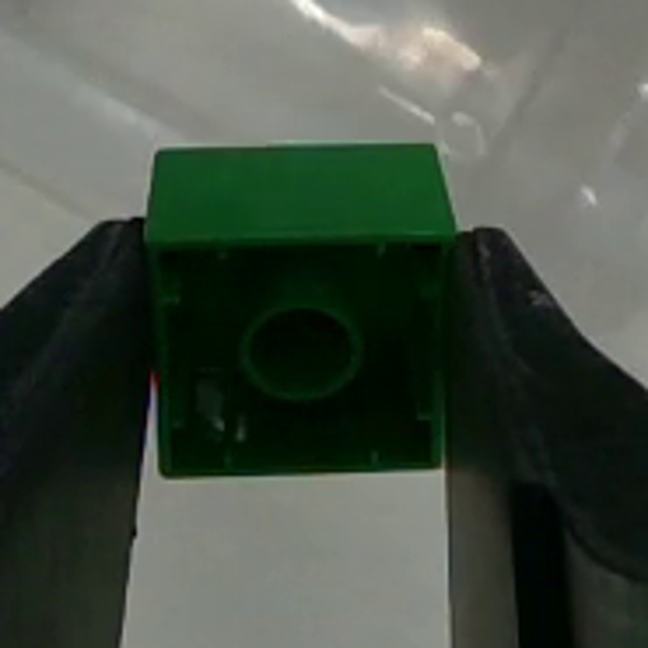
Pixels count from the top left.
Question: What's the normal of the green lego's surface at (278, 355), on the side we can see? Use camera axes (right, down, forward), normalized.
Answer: x=0.00, y=0.52, z=-0.85

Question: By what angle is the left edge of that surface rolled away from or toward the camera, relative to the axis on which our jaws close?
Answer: toward by 1°

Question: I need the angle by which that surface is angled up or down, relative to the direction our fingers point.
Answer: up by 28°

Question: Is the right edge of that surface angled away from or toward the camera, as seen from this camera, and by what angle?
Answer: toward by 2°

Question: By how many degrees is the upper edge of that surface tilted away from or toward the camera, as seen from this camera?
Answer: toward by 33°

